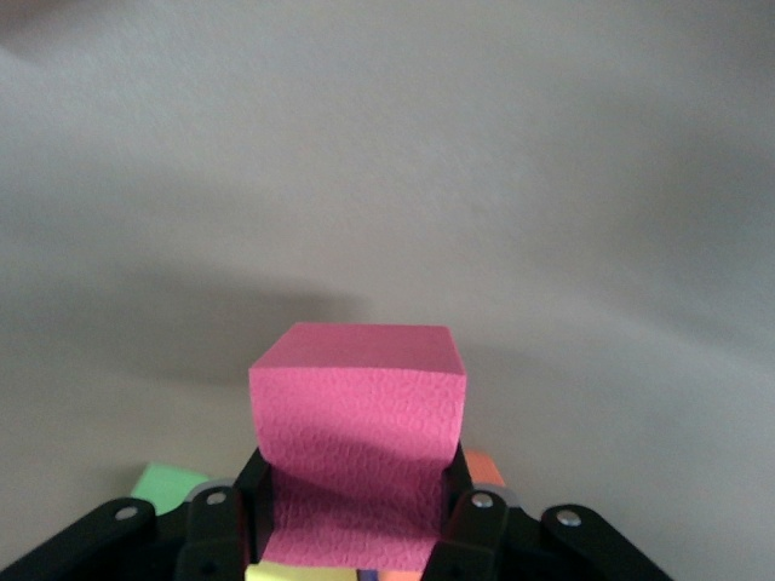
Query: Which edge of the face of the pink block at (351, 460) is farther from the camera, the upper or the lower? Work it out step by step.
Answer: Normal (right, down, forward): [-0.04, 0.19, -0.98]
Result: Lower
